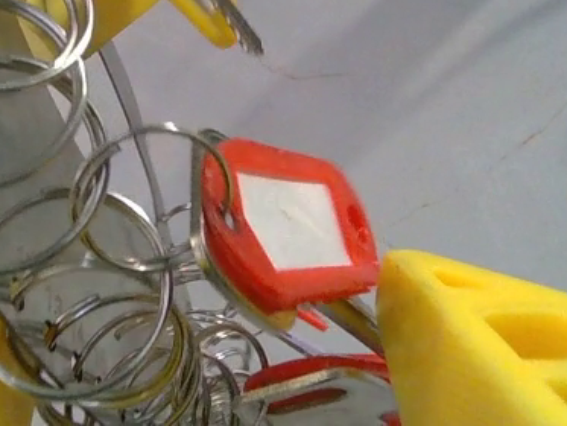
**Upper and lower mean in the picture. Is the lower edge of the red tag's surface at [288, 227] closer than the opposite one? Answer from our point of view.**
yes

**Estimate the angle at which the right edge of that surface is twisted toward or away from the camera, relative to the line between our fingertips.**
37° away

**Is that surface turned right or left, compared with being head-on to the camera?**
right

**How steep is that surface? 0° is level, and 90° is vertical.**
83°

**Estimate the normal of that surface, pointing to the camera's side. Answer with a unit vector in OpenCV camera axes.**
[0.66, -0.43, -0.61]

